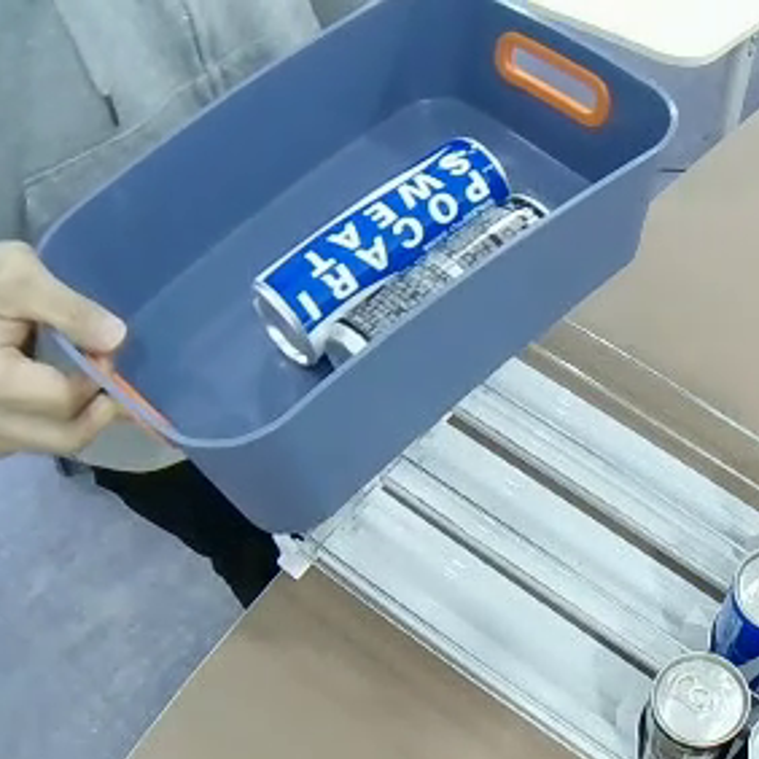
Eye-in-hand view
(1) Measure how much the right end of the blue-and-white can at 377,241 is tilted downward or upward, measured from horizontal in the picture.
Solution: 37° upward.
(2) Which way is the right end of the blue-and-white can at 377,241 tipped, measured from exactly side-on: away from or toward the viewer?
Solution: Away from the viewer.
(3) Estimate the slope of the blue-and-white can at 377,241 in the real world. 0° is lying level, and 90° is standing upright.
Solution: 2°.
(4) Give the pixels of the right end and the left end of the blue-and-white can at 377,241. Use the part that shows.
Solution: 496,158 and 263,331
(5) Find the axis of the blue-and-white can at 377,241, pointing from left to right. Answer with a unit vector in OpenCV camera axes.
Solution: x=0.73, y=-0.62, z=0.29
